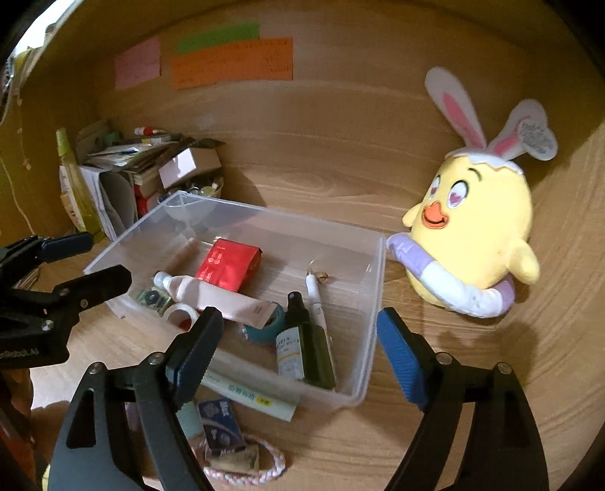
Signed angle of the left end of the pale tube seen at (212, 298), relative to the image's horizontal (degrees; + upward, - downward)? 19
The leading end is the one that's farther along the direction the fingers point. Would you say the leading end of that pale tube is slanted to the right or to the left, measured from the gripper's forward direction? left
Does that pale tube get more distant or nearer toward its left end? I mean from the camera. more distant
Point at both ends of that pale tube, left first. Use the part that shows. (154, 277) and (272, 317)
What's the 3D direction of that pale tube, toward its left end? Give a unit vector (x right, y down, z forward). x=-0.95, y=-0.16, z=0.26
